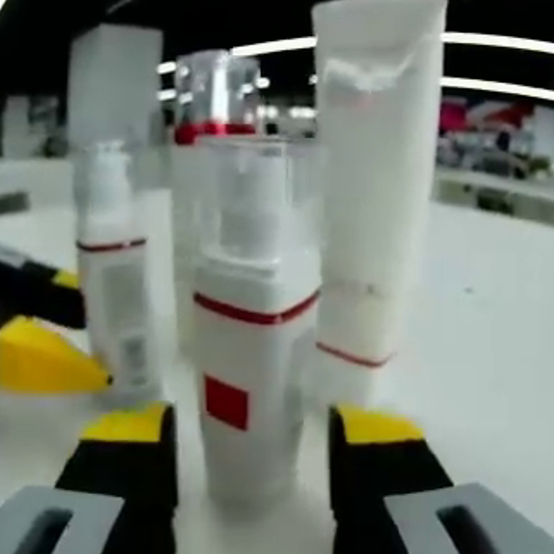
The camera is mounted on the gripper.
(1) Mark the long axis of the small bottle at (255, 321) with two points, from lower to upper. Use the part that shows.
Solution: (251, 504) and (259, 137)
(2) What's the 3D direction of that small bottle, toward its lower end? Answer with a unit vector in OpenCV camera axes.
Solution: (-0.04, 0.94, 0.35)
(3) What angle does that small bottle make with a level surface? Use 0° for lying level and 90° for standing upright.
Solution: 88°
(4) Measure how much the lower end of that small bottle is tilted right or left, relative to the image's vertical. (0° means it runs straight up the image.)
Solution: left by 1°
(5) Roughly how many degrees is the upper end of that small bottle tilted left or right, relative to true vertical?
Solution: 0°
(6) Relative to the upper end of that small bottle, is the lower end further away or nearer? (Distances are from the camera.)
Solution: further away
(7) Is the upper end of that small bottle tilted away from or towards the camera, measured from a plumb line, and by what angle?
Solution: away by 2°
